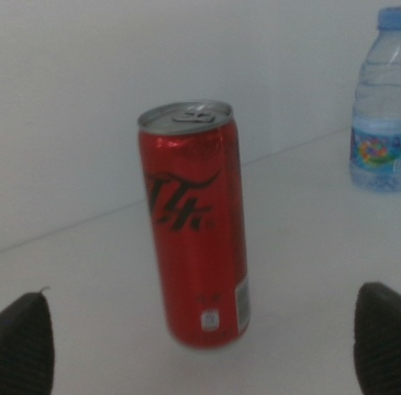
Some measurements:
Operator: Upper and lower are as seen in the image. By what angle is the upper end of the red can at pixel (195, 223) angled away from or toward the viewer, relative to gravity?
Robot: Toward by 3°
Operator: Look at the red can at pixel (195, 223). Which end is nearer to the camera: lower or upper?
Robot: Upper
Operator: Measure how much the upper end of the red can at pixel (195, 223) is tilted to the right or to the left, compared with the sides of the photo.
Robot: Left by 7°
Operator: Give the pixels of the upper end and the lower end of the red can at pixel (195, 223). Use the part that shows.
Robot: (179, 103) and (211, 347)
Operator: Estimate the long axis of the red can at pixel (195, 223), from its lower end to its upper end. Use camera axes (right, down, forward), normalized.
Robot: x=-0.10, y=-0.85, z=-0.52
